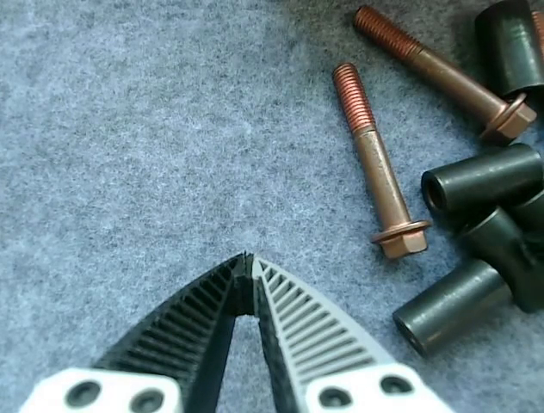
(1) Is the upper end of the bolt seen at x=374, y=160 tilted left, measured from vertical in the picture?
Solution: yes
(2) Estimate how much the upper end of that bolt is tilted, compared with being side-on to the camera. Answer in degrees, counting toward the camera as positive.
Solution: -17
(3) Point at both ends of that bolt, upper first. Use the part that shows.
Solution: x=341, y=64 and x=407, y=255
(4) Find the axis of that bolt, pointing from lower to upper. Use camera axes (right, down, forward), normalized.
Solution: [-0.25, -0.94, 0.24]
